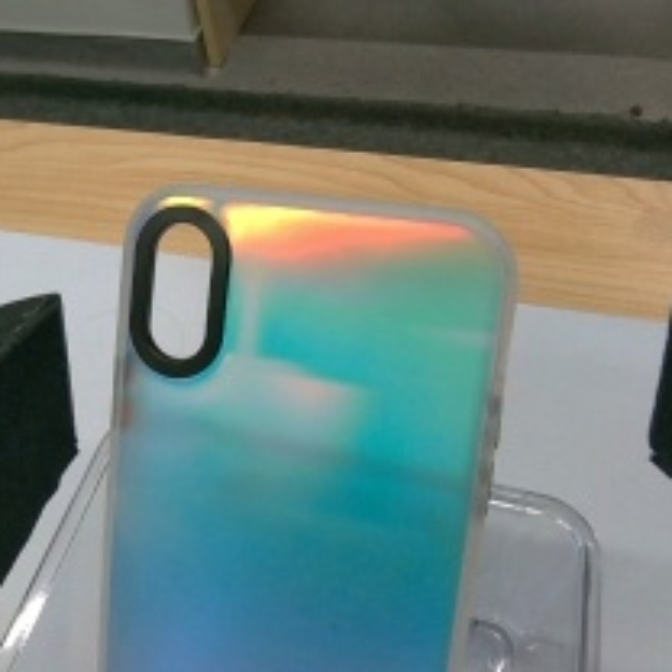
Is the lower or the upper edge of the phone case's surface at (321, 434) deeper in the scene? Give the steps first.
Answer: Normal (right, down, forward): [-0.13, 0.13, -0.98]
Result: lower
